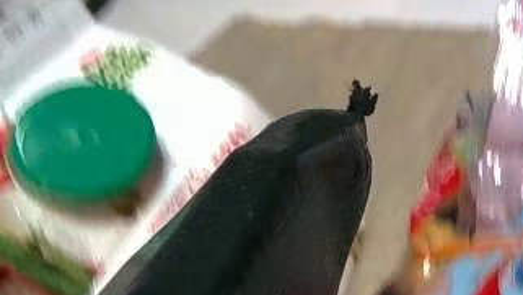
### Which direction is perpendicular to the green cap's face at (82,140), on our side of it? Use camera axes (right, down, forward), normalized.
x=0.14, y=-0.47, z=-0.87

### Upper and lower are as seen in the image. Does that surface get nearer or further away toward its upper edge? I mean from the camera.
further away

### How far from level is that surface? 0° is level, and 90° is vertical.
46 degrees

